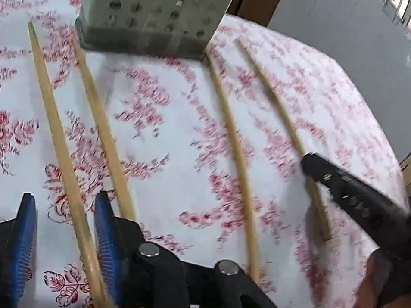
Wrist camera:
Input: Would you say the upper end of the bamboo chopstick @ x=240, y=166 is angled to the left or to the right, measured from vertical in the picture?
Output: to the left
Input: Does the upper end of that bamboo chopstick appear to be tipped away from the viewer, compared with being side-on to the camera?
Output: yes
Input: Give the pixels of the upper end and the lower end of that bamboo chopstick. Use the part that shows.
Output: x=205, y=51 and x=254, y=285
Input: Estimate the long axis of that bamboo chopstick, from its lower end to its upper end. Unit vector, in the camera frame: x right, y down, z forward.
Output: x=-0.15, y=-0.83, z=0.53
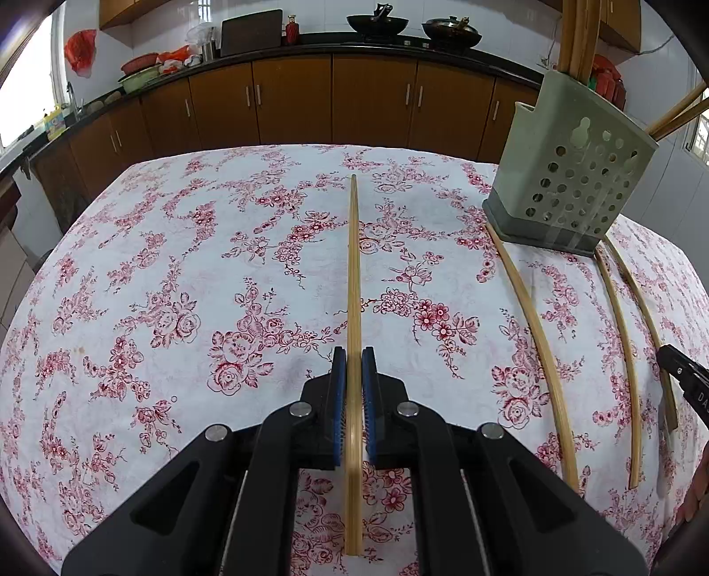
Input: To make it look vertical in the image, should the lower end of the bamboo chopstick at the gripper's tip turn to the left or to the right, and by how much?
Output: 0°
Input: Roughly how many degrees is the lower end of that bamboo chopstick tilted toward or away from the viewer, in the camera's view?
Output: toward the viewer by 38°
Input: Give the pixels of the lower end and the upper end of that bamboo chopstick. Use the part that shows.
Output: x=353, y=556 and x=354, y=174
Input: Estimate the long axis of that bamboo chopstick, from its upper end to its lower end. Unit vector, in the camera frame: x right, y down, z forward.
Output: x=0.00, y=0.78, z=-0.62
